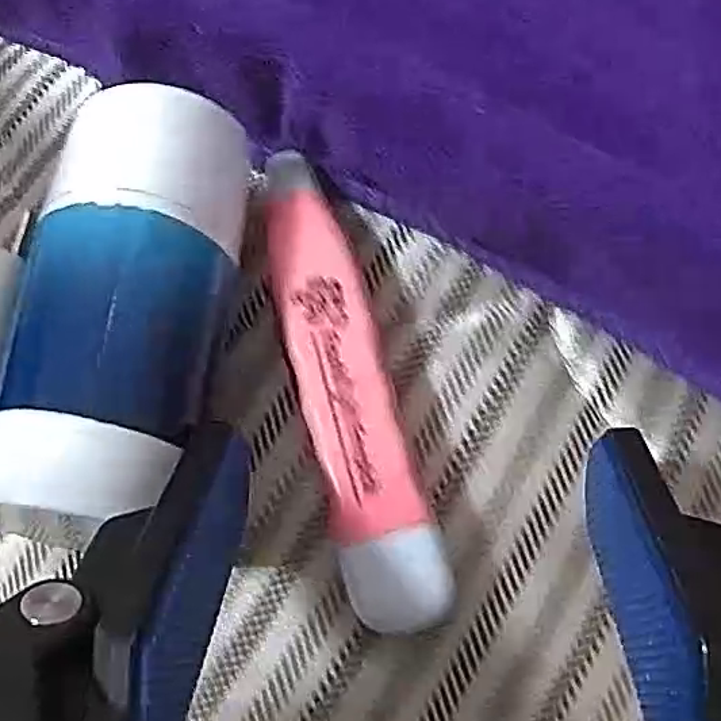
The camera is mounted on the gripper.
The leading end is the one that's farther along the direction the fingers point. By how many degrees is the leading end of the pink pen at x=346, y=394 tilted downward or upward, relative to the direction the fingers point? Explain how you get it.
Ends: upper x=282, y=153; lower x=416, y=632
Axis, lower to upper (right, down, forward): x=-0.25, y=-0.88, z=0.39
Fingers: x=0.06, y=-0.40, z=0.91
Result: Upward by 43 deg
